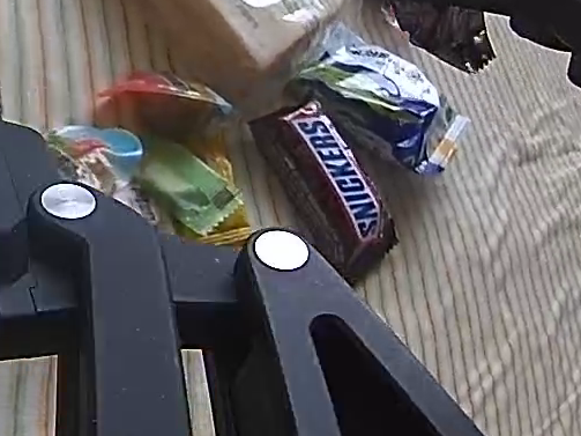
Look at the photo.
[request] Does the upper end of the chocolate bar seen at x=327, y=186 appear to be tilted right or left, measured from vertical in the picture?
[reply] left
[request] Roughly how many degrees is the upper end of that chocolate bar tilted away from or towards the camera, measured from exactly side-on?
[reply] away by 4 degrees
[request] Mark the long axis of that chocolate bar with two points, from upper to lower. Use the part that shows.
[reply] x=277, y=103 and x=373, y=269
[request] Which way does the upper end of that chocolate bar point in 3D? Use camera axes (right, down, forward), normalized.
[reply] x=-0.52, y=-0.85, z=0.06
